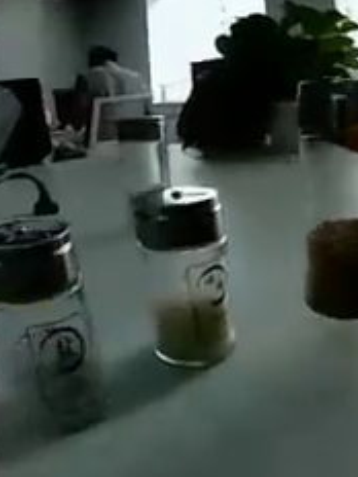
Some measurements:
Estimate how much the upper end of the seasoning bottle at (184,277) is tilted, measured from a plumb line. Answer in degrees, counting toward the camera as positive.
-3
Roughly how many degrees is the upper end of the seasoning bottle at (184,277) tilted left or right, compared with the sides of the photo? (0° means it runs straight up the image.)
8 degrees left
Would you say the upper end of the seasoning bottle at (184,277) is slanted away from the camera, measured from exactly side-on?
no
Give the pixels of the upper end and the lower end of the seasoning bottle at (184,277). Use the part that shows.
(173,186) and (197,366)
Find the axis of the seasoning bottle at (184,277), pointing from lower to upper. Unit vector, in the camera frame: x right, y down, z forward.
(-0.11, -0.96, -0.25)
